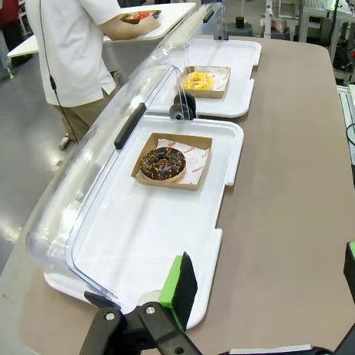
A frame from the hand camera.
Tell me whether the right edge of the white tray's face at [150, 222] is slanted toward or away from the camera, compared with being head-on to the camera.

toward

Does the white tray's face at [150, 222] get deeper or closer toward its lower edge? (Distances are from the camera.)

closer

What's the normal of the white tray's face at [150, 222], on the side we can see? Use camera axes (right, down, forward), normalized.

[-0.18, -0.63, -0.76]

